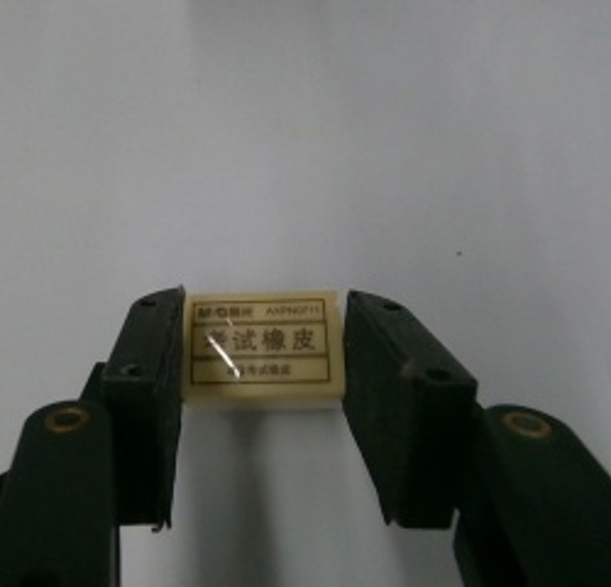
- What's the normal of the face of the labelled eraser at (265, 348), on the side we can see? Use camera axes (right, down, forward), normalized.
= x=0.05, y=-0.40, z=-0.92
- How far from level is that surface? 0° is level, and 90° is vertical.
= 4 degrees
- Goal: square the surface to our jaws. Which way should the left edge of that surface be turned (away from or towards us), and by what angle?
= turn it 7 degrees towards us
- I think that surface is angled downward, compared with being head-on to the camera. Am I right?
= no
